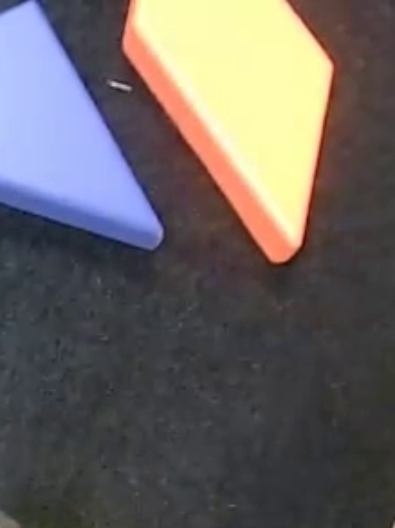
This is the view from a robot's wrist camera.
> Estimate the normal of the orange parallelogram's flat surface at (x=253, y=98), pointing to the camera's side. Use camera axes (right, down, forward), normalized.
[0.27, -0.28, -0.92]
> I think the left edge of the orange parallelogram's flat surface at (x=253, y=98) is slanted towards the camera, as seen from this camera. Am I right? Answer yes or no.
yes
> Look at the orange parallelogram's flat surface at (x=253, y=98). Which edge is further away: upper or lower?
upper
